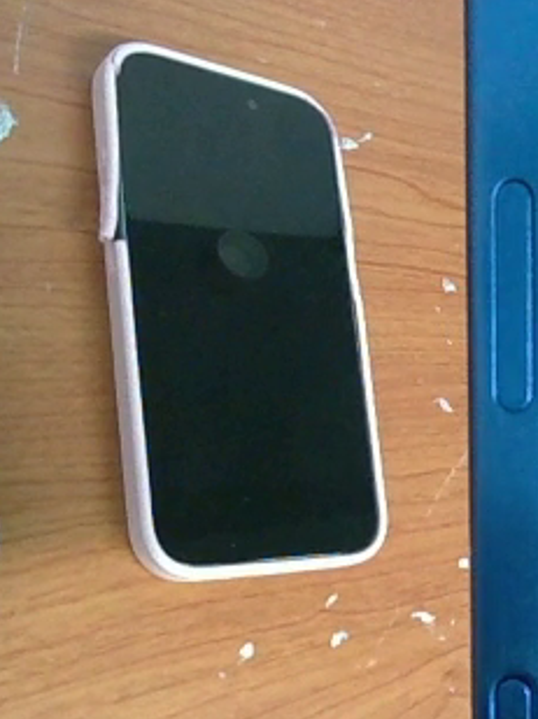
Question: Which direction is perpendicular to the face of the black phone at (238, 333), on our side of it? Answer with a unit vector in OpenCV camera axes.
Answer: [0.48, -0.29, -0.83]

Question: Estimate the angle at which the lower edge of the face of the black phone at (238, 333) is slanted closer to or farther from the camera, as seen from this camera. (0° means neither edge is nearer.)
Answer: 20 degrees closer

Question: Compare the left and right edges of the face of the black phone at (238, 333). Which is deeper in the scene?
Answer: right

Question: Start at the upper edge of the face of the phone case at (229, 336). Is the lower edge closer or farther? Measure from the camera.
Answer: closer

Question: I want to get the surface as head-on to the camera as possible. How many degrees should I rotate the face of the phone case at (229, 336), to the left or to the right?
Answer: turn it 28 degrees left

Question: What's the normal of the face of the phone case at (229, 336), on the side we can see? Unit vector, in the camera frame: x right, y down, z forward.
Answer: [0.48, -0.29, -0.83]

